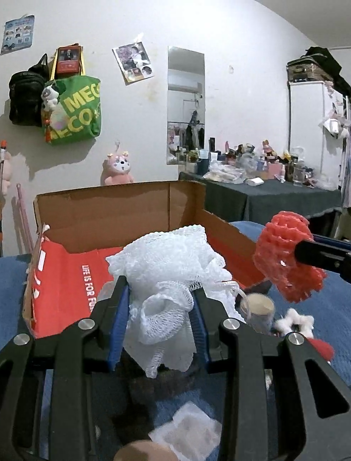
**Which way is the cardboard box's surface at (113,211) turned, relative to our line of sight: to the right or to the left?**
Right

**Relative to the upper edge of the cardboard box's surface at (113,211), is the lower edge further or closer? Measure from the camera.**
Further

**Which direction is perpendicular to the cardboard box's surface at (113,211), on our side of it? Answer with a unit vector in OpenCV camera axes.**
[0.43, 0.35, -0.83]

